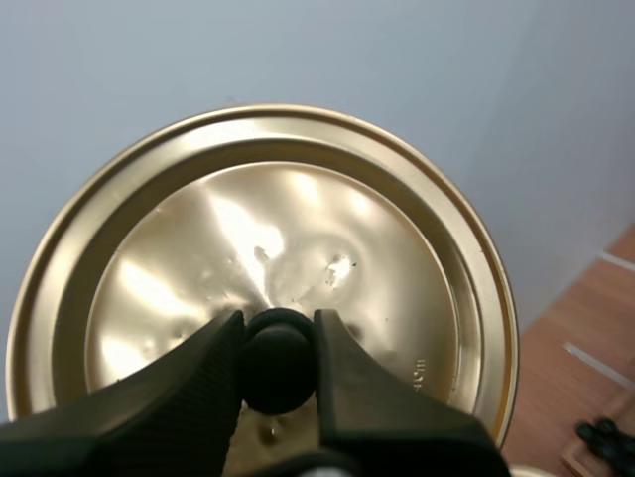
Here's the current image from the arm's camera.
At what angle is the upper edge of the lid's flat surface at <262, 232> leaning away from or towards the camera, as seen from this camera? away from the camera by 8 deg
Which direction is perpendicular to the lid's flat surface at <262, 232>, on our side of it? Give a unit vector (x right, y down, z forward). [0.06, -0.12, -0.99]
